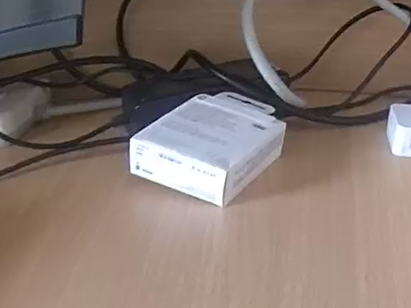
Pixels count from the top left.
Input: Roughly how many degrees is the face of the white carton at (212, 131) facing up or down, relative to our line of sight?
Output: Up by 60 degrees.
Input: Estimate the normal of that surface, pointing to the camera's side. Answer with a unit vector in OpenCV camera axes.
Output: [0.04, -0.84, -0.54]
